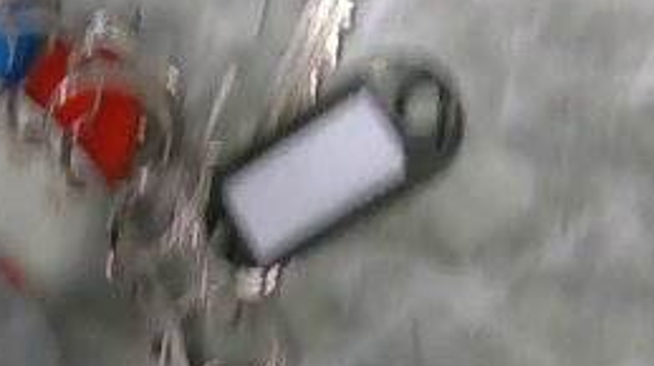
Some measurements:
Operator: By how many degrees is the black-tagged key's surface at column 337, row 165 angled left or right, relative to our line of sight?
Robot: 16° left.
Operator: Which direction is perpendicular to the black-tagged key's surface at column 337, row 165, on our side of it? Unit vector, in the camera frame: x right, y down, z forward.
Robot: x=-0.28, y=0.10, z=-0.95
